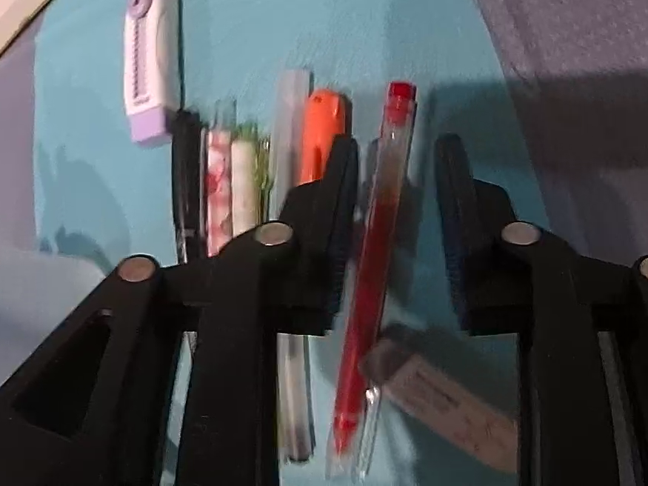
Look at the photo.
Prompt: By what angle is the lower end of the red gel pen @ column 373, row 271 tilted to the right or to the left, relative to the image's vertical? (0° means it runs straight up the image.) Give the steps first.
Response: Ends: lower column 337, row 455; upper column 407, row 82
Result: Left by 11 deg

